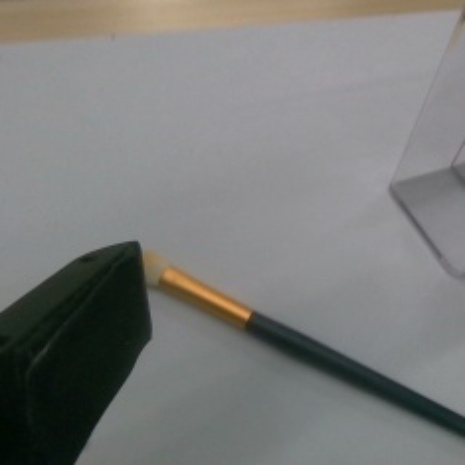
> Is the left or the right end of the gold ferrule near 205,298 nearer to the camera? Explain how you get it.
Ends: left 162,274; right 248,320
Axis, right to left (right, down, forward): [-0.85, -0.43, 0.32]
Result: The right end.
